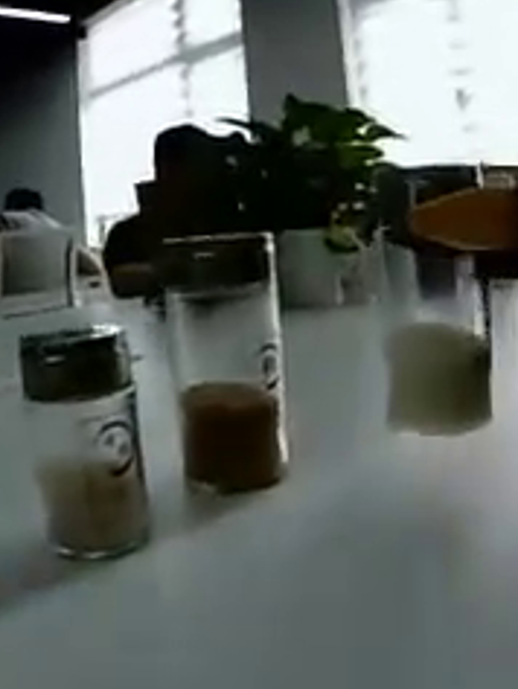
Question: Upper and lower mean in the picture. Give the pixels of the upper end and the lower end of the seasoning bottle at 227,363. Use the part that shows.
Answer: 215,235 and 240,490

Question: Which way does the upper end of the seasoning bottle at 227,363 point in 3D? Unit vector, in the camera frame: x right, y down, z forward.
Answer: (-0.09, -0.98, -0.16)

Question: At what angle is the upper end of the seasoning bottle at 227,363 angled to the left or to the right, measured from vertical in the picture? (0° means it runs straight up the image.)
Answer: 5 deg to the left

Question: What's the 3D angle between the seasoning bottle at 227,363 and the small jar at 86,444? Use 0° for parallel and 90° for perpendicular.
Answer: 4 deg

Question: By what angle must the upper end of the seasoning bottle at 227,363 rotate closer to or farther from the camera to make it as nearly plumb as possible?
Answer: 0 deg

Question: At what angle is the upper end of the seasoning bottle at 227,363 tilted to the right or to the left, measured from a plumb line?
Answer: 1 deg to the left

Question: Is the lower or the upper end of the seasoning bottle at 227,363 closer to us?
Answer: The upper end

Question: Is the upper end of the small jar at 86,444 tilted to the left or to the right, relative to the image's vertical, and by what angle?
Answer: 5 deg to the left

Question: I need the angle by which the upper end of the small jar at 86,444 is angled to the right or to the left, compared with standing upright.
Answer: 3 deg to the right

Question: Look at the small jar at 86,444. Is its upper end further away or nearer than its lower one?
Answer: Nearer

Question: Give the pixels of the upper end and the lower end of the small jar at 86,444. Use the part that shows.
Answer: 79,329 and 98,559

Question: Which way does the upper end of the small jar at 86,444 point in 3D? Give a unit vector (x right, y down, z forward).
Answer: (-0.02, -0.99, -0.12)

